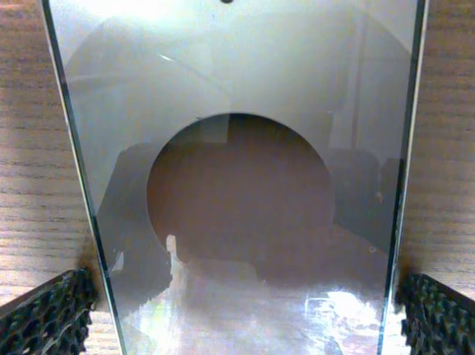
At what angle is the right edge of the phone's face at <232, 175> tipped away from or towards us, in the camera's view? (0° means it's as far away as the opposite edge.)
towards by 5°
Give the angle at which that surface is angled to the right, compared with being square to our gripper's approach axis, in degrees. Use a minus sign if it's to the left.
-1
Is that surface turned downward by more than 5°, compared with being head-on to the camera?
yes
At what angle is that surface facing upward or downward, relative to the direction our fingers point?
up by 6°
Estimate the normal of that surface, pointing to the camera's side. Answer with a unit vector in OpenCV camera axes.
[-0.07, 0.35, -0.93]
